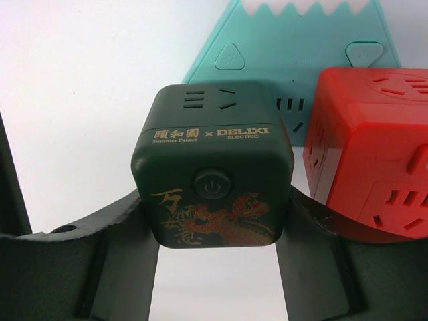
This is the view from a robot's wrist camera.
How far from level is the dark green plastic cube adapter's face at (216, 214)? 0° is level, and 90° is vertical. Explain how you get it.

Normal (right, down, forward): (-0.03, 0.55, -0.83)
Up: (-0.18, 0.37, -0.91)
Result: 14°

